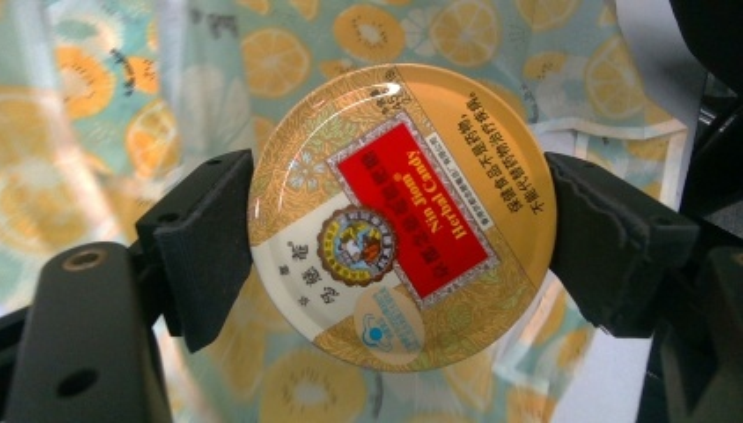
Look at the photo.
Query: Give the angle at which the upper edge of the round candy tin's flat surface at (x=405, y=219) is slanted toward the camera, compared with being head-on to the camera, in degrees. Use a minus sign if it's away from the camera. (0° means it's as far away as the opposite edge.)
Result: 2
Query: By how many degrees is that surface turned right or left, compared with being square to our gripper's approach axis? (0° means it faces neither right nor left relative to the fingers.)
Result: 1 degree left
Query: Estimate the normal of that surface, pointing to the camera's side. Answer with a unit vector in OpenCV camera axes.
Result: [-0.01, 0.01, -1.00]
